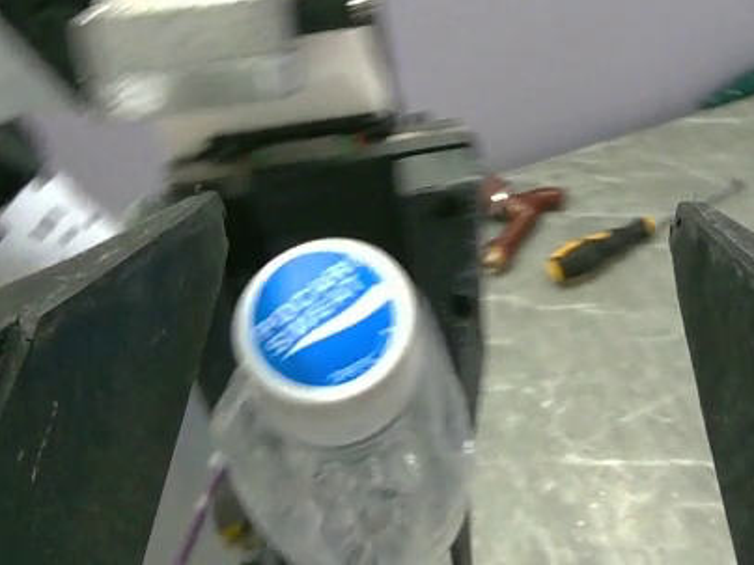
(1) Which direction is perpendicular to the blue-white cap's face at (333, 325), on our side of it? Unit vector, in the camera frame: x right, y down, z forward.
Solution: x=-0.13, y=-0.35, z=-0.93
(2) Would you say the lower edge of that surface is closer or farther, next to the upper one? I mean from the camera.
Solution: closer
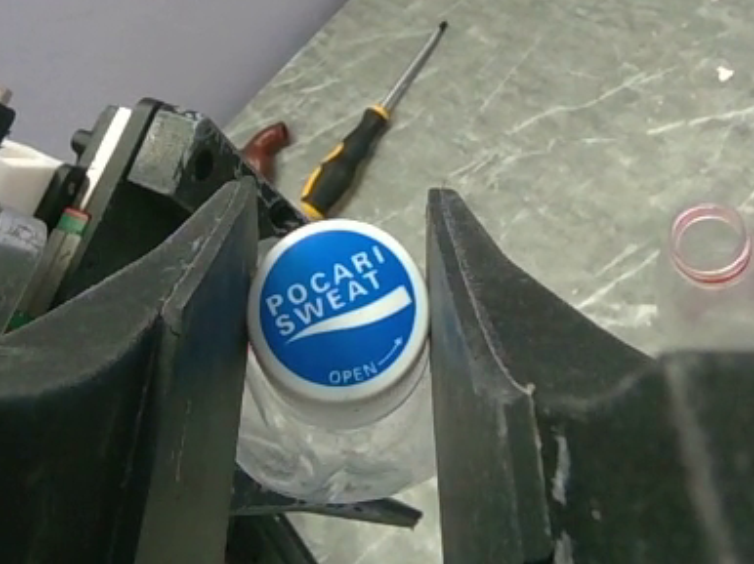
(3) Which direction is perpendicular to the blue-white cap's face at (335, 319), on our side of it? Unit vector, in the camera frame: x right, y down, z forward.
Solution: x=0.01, y=-0.18, z=-0.98
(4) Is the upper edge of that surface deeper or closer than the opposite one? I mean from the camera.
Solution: deeper
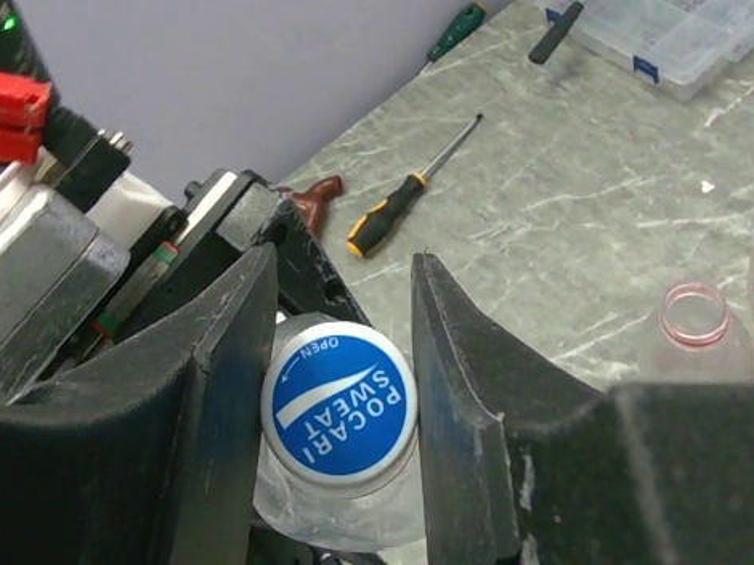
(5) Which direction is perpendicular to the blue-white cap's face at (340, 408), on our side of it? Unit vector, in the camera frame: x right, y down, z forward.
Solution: x=-0.02, y=-0.14, z=-0.99
